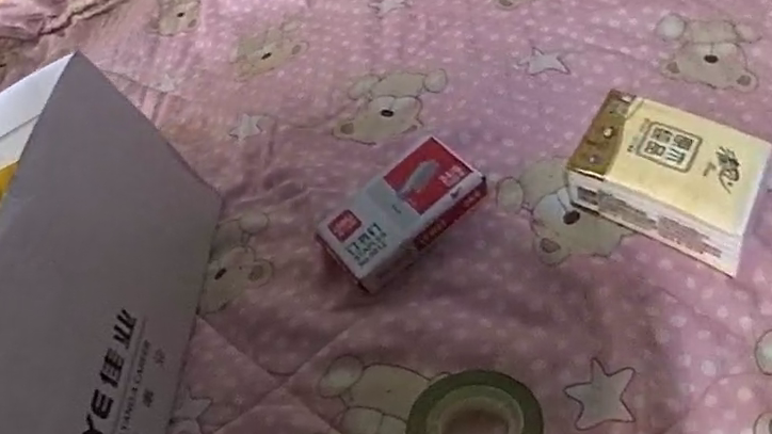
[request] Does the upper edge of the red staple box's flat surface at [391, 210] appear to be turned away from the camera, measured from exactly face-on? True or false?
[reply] True
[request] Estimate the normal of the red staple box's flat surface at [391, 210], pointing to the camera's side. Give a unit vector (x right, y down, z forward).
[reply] [-0.35, -0.52, -0.78]
